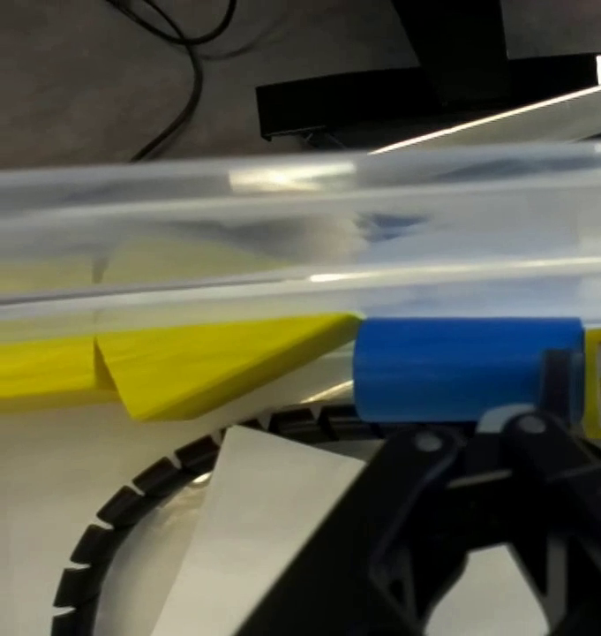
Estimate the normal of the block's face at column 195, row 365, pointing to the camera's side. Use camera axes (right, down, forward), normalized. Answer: (-0.31, -0.12, -0.94)
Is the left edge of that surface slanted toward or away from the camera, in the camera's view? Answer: away from the camera
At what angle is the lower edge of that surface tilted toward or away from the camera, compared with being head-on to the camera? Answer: 3 deg toward the camera
